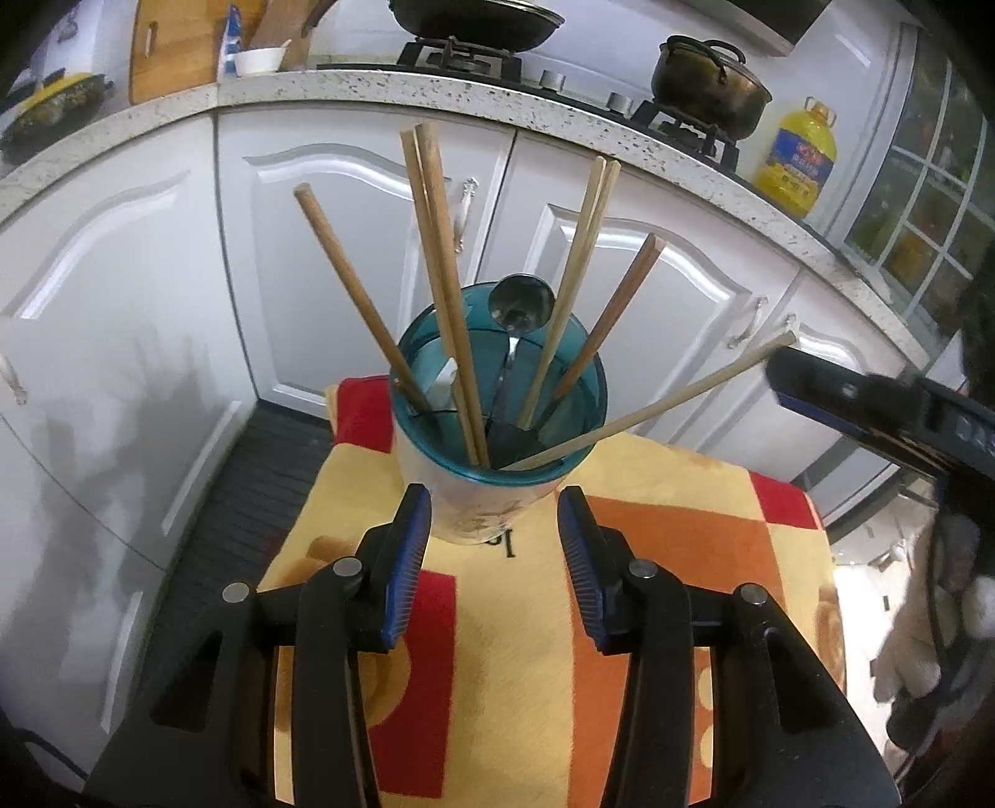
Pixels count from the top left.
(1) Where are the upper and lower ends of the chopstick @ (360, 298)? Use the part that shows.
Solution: (299, 184) and (426, 412)
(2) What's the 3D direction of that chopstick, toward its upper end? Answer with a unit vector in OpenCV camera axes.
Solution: [-0.09, -0.44, -0.89]
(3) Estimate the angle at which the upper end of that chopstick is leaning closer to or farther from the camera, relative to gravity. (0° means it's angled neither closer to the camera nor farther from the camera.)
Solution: Closer to the camera by 13 degrees.
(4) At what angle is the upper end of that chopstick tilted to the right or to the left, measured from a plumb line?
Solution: To the left by 22 degrees.
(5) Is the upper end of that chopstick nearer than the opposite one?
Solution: Yes.
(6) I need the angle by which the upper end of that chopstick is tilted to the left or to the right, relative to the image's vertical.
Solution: To the left by 29 degrees.
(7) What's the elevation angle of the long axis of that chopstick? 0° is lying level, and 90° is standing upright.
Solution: 65 degrees.
